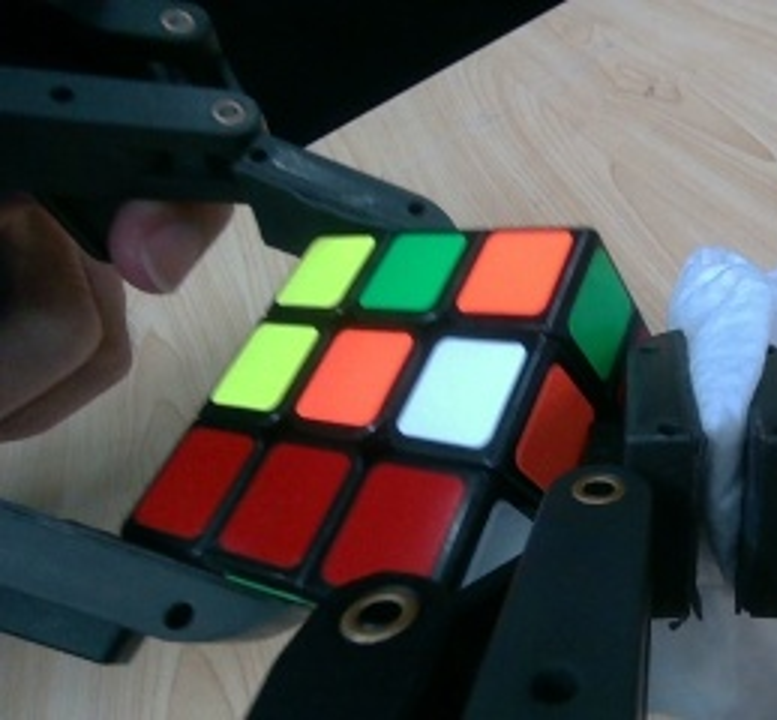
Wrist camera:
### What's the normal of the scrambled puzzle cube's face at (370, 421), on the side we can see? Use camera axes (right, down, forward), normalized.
[-0.58, -0.51, -0.63]

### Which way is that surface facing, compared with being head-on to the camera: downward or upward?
up

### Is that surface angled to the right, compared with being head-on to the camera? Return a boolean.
false

